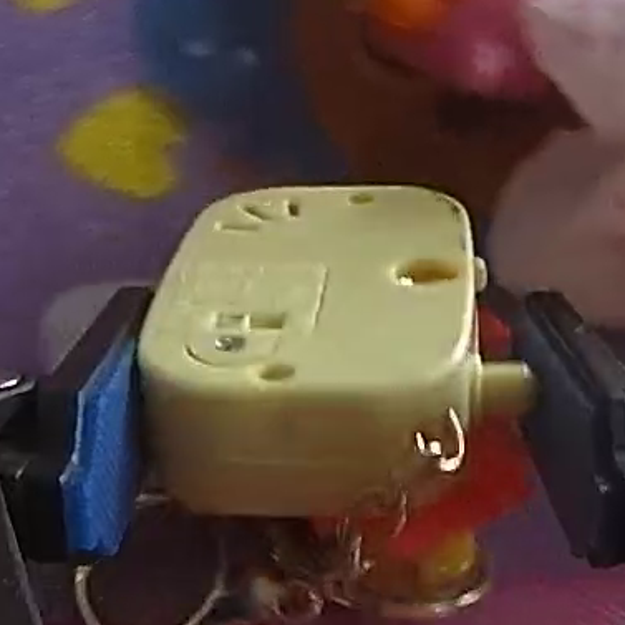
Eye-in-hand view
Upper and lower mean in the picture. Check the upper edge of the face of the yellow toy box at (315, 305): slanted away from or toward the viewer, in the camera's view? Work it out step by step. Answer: Normal (right, down, forward): x=-0.06, y=-0.82, z=-0.57
Result: away
